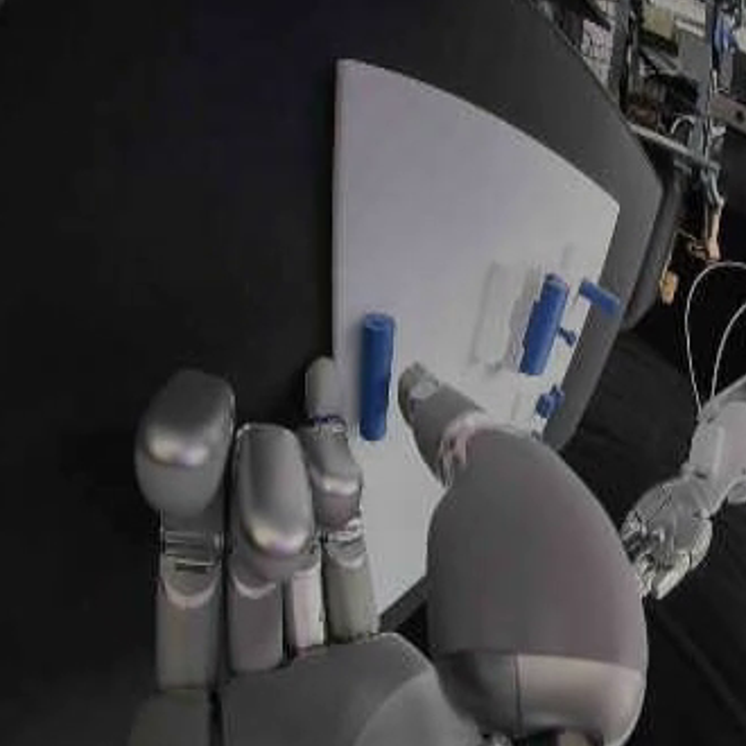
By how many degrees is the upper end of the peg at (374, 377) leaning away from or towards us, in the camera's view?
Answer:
Towards by 32 degrees
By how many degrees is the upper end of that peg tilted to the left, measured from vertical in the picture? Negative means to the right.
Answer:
-3
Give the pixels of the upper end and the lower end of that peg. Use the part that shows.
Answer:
(377, 313) and (371, 442)
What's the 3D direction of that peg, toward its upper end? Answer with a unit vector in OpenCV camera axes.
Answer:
x=0.05, y=-0.86, z=-0.51
